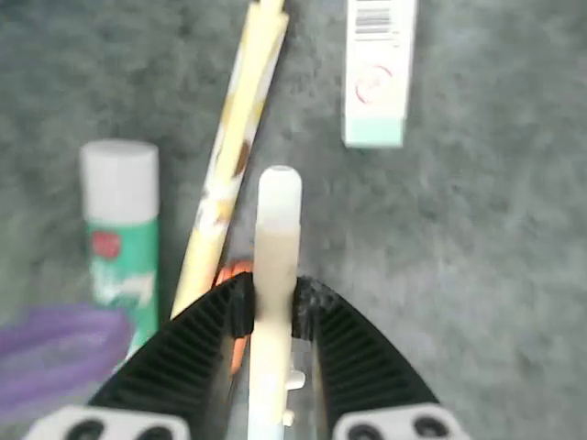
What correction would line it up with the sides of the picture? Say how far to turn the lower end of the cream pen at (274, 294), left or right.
Turn it 2 degrees right
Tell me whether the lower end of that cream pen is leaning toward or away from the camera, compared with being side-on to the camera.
Away
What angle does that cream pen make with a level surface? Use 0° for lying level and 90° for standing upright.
8 degrees
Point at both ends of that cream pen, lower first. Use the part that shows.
(268, 439) and (279, 166)
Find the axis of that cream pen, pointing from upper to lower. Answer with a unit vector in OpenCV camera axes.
[-0.05, 0.97, 0.23]
